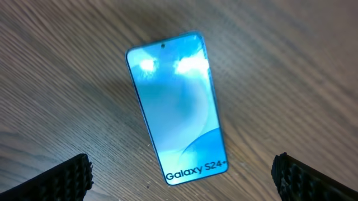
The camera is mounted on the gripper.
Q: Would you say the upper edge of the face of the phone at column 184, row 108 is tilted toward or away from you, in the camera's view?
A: Toward me.
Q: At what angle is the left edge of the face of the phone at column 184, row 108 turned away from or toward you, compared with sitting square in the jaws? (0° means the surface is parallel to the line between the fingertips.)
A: Toward me by 3°.
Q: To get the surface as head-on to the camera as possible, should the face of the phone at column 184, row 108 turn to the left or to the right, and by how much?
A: Turn it to the left by 5°.
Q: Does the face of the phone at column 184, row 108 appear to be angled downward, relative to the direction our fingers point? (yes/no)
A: No.
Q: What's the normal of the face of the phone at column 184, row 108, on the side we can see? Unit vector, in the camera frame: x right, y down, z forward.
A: [0.06, 0.25, -0.97]
